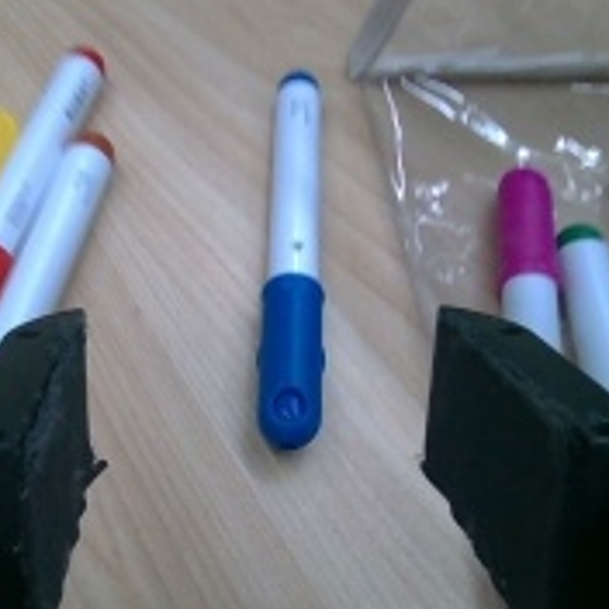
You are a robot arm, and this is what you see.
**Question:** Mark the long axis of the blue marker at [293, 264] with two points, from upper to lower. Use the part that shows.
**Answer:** [299, 74] and [287, 448]

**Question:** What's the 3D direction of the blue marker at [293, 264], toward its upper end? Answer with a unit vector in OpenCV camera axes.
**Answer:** [0.02, -0.81, 0.59]

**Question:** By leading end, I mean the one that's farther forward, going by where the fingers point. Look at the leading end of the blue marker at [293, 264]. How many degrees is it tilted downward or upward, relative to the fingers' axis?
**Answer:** up by 38 degrees

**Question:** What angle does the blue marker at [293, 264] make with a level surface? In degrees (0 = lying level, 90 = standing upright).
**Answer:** 2 degrees

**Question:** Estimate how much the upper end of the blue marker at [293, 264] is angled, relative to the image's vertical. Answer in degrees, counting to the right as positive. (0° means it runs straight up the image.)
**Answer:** 2

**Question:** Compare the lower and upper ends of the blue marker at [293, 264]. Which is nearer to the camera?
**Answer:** lower

